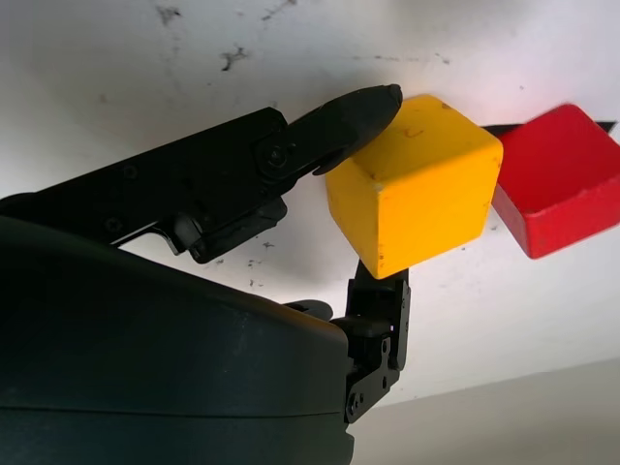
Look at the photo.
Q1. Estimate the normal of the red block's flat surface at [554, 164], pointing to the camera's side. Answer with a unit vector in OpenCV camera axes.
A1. (-0.49, -0.44, -0.75)

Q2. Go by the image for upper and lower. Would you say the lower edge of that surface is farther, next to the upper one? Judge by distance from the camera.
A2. no

